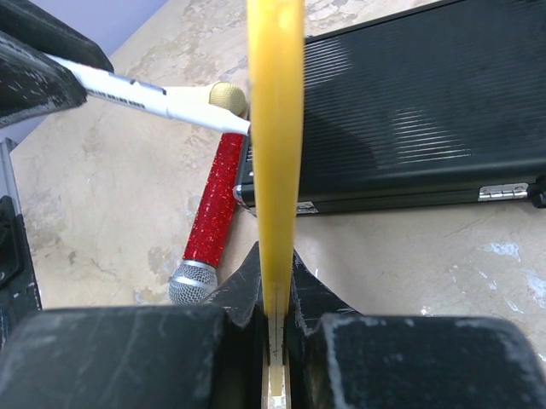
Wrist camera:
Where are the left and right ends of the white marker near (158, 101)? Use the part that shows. (44, 66) and (249, 129)
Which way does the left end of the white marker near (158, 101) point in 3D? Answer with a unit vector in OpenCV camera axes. [-0.94, -0.31, 0.11]
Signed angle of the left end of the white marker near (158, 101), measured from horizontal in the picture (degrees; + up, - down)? 17
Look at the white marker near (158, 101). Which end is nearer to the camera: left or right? the right end
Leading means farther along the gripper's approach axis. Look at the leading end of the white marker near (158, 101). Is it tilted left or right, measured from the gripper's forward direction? left
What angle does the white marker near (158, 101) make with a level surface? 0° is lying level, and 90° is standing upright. 26 deg
